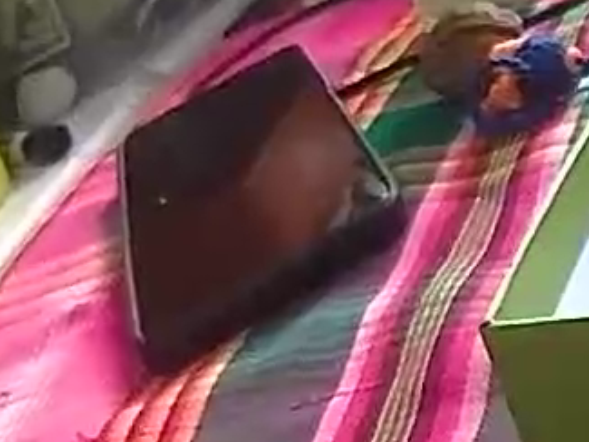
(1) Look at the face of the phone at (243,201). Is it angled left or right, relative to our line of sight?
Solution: left
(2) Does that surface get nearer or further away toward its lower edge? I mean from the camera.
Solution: nearer
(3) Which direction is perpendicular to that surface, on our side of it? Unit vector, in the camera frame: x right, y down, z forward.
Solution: [-0.40, -0.81, -0.43]
